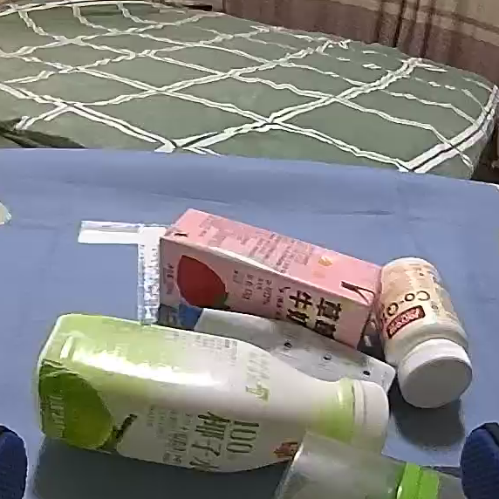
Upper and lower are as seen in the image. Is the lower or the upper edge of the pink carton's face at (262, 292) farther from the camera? lower
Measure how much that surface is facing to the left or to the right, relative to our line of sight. 22° left
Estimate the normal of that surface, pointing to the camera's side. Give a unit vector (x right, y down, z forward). x=-0.35, y=0.38, z=-0.86
